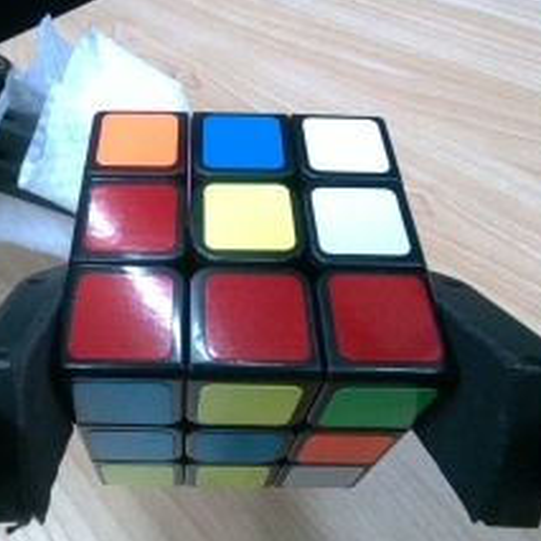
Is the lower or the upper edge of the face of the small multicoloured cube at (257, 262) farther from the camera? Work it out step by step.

Normal (right, down, forward): x=0.14, y=-0.53, z=-0.83
Result: upper

